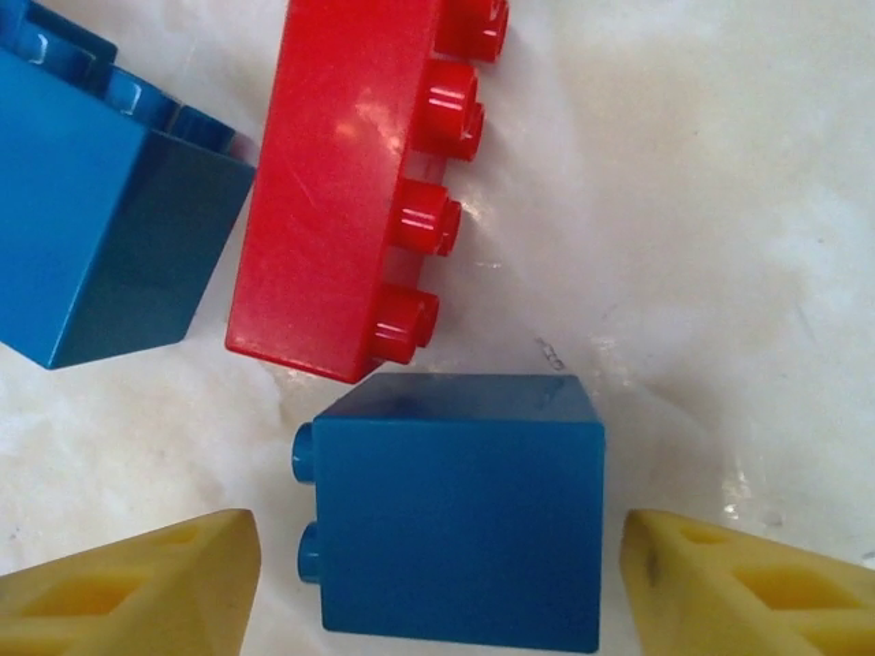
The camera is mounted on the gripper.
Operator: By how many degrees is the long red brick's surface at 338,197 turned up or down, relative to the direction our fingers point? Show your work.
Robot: Normal (right, down, forward): [-0.16, 0.13, -0.98]
Fingers: [0.00, -0.43, 0.91]
Result: 18° up
